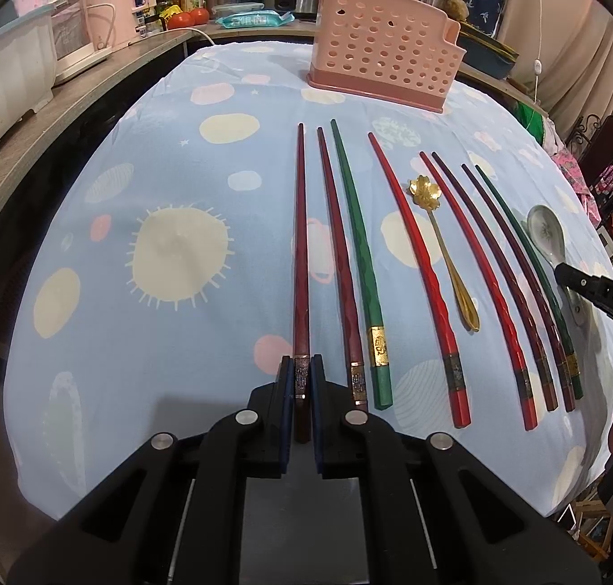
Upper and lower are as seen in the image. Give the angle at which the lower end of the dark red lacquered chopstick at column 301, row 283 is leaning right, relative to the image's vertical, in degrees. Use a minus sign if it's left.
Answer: 1
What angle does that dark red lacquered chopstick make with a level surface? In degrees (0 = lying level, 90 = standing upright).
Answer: 1 deg.
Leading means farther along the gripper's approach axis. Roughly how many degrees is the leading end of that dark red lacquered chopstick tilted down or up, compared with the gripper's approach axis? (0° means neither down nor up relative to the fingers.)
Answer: Up by 47 deg.
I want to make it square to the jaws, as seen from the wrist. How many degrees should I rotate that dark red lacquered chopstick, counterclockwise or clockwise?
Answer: Turn it clockwise by 1 deg.
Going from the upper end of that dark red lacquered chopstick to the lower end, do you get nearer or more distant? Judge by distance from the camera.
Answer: Nearer.
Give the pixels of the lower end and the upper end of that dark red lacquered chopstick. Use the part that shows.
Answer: column 302, row 443 and column 299, row 123
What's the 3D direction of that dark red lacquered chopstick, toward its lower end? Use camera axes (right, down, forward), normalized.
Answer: [0.02, 0.89, -0.46]
